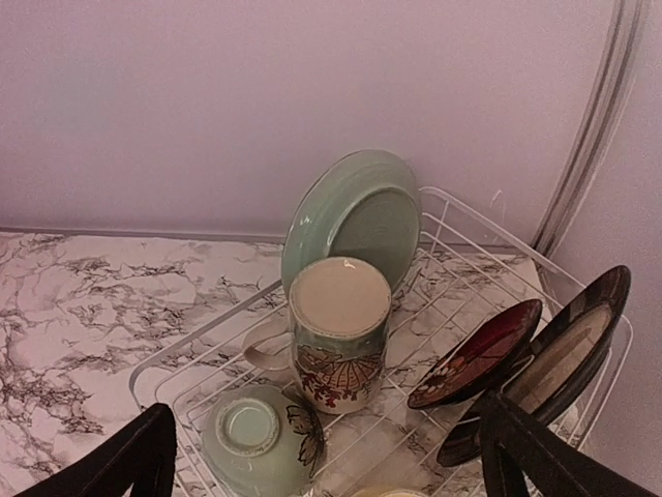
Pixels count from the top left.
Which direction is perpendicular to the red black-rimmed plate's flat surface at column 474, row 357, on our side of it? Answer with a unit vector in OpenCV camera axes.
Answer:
(-0.63, -0.75, 0.21)
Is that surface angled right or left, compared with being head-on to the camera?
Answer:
left
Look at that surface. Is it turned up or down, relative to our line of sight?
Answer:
up
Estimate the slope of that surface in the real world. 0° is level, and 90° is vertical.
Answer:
68 degrees
